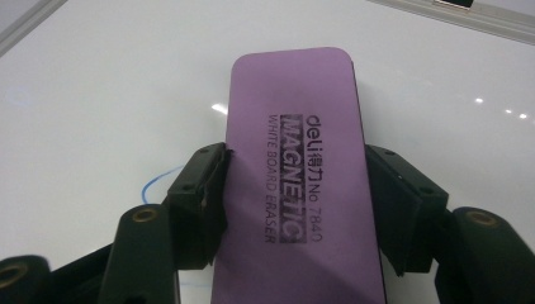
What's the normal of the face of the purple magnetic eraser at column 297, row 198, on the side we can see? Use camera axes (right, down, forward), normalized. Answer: (-0.12, -0.37, -0.92)
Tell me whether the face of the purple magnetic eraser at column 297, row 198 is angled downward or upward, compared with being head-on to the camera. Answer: up
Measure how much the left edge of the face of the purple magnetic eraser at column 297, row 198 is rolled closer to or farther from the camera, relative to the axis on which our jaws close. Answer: farther by 8 deg
